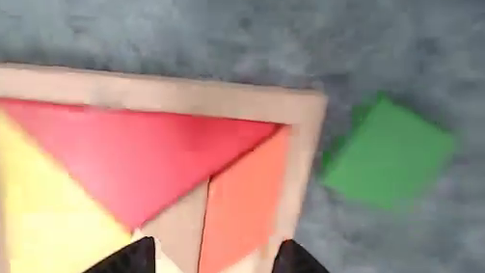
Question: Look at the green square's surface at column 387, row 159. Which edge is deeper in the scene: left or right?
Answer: The right edge.

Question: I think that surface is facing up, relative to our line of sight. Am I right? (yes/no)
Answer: No.

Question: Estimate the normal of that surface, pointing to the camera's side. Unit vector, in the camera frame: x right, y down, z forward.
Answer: (0.09, 0.36, -0.93)

